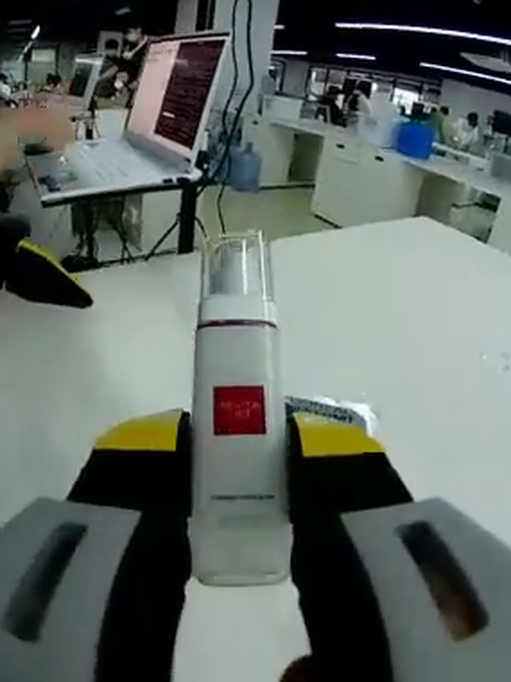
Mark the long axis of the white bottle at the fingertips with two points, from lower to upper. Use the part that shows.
(242,584) and (233,232)

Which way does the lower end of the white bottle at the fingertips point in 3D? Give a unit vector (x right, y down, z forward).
[0.05, 0.90, -0.44]

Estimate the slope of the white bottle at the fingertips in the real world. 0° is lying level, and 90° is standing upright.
25°

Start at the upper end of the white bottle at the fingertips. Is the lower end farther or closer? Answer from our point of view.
Closer

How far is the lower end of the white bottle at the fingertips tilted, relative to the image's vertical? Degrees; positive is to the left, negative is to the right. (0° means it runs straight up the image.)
-2

